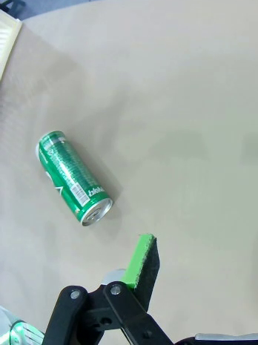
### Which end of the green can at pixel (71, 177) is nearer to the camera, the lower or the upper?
The lower end

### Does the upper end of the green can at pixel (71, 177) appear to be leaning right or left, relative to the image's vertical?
Left

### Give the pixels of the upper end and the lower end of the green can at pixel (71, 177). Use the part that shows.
(44, 135) and (100, 219)

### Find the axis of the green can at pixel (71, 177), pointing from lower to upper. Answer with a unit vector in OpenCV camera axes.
(-0.60, -0.71, 0.36)

